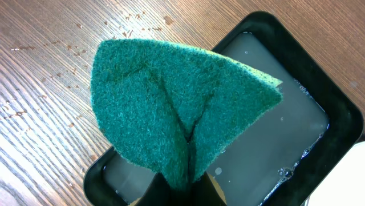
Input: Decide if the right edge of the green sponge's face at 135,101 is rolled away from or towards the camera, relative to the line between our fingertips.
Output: Towards
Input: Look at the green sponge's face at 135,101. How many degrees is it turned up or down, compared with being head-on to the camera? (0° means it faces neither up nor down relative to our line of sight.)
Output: 8° down
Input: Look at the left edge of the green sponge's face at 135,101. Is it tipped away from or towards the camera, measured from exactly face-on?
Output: Away
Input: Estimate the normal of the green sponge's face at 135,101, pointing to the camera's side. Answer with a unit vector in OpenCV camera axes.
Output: [-0.15, 0.13, -0.98]
